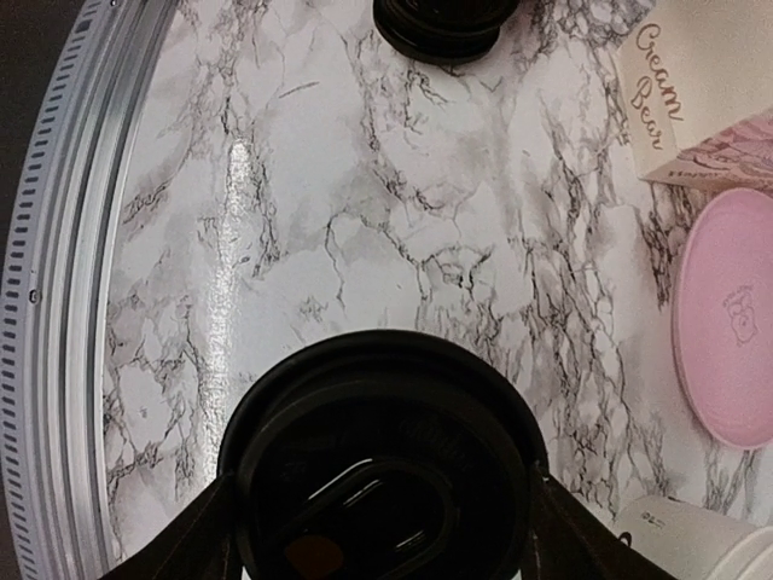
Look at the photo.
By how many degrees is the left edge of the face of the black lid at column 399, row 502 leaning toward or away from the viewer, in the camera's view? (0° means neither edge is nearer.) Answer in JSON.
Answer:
{"direction": "toward", "degrees": 2}
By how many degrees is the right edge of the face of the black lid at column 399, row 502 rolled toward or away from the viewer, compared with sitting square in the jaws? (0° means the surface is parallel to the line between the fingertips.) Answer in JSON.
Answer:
{"direction": "toward", "degrees": 1}
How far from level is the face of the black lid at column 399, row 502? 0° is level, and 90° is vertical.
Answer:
1 degree
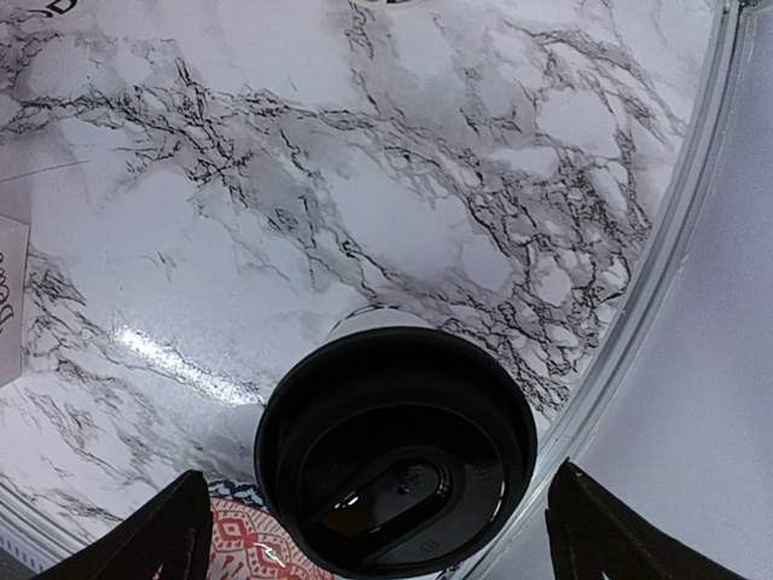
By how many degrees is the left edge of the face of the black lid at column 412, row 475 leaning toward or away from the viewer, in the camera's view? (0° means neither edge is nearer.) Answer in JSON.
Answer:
{"direction": "toward", "degrees": 3}
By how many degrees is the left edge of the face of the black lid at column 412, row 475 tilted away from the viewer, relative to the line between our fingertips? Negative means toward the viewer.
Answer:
2
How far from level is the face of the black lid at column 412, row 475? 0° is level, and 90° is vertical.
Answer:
4 degrees
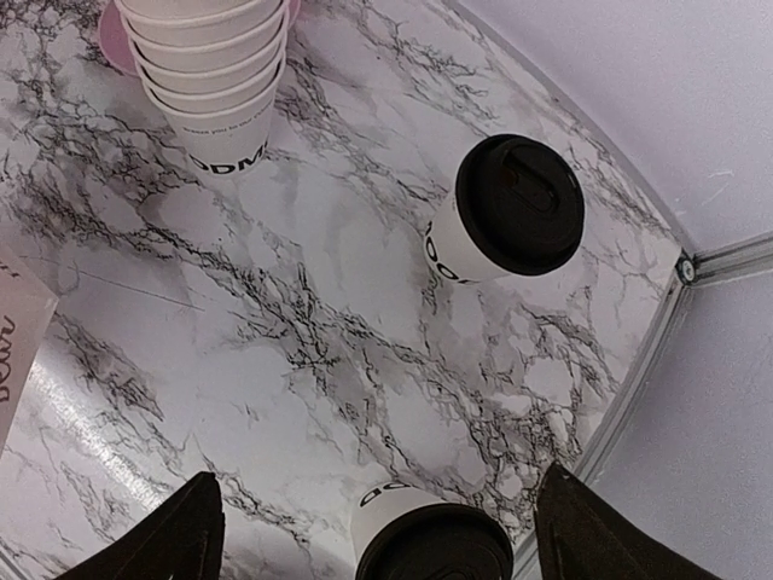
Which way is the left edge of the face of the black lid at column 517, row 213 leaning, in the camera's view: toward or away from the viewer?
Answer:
toward
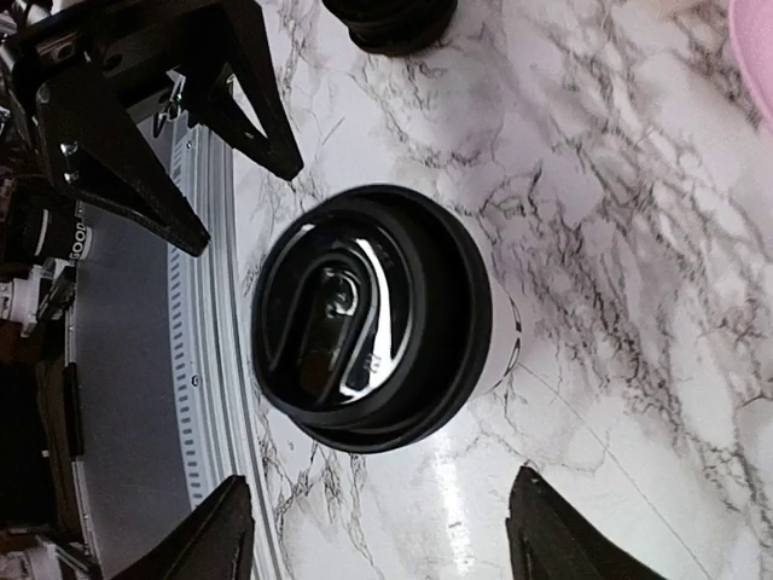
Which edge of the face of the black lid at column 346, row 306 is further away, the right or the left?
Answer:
left
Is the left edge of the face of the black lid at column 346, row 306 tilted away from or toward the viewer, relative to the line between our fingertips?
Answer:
away
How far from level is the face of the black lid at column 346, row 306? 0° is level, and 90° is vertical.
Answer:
4 degrees
